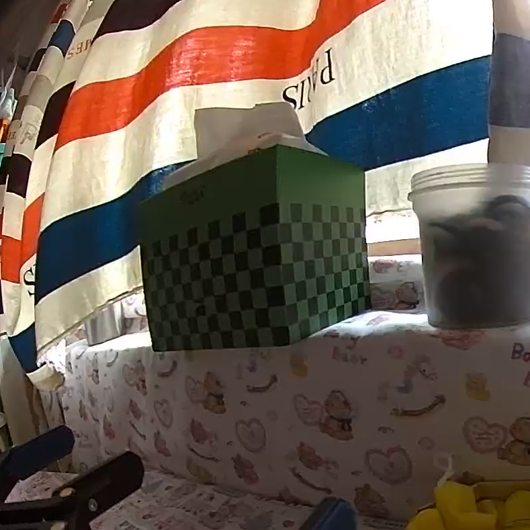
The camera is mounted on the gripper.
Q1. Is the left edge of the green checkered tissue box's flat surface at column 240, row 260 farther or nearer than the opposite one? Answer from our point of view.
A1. farther

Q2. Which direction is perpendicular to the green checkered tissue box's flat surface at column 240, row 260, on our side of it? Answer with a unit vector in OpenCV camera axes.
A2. x=-0.63, y=0.10, z=-0.77

